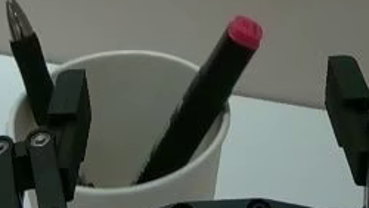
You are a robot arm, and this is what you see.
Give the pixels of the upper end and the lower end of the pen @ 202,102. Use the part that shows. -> 252,20 and 148,190
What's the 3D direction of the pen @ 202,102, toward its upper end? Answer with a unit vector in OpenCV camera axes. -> (0.47, -0.74, -0.48)
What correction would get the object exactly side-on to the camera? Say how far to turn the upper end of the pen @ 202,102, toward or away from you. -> turn it 28 degrees away from me
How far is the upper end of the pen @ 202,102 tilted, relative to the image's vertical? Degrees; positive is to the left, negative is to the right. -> -32
